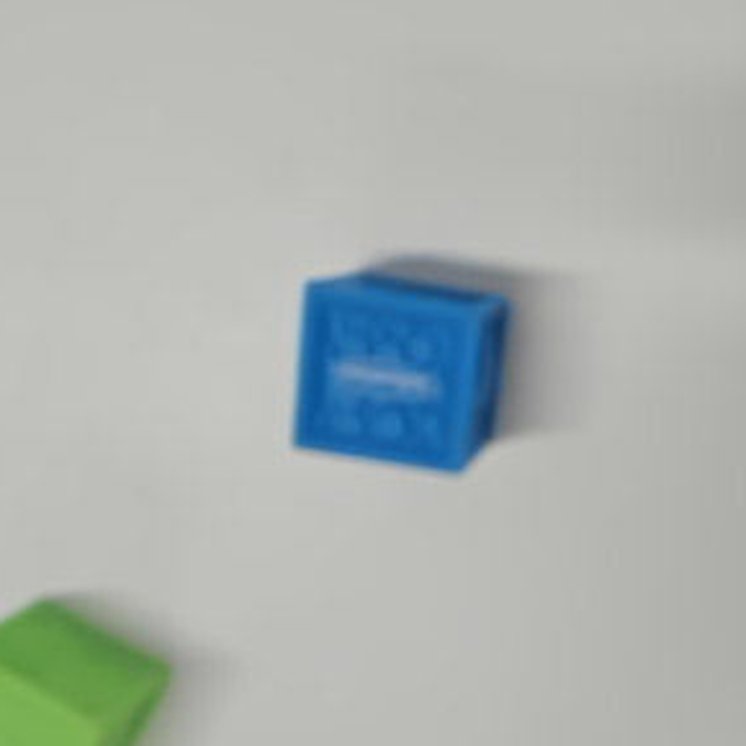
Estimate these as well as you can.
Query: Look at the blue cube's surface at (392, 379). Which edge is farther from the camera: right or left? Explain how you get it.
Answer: Normal (right, down, forward): (-0.27, 0.12, -0.96)
Result: The left edge
